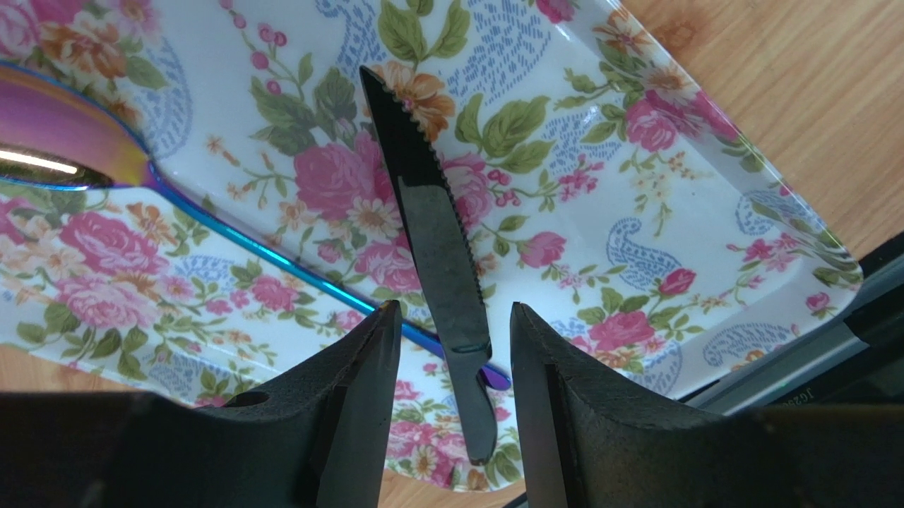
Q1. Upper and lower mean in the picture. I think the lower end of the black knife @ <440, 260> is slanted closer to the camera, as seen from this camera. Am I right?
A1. No.

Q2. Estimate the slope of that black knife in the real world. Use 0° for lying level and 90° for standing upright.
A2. 2 deg.

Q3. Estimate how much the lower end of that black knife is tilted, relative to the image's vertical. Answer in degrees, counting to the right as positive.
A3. 15

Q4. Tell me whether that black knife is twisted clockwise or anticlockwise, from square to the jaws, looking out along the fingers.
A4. Anticlockwise.

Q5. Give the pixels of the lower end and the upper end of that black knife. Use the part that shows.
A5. <495, 458> and <385, 60>

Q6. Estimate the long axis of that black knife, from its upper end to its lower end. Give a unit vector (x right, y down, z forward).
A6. [0.19, 0.77, 0.61]

